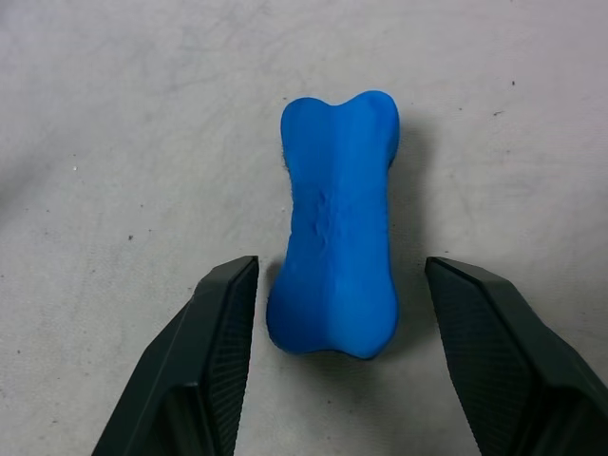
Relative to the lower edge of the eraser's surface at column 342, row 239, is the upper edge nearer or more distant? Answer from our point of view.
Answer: More distant
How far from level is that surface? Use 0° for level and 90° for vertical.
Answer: 7°
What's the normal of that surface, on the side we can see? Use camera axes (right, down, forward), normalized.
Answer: x=-0.21, y=-0.34, z=-0.92
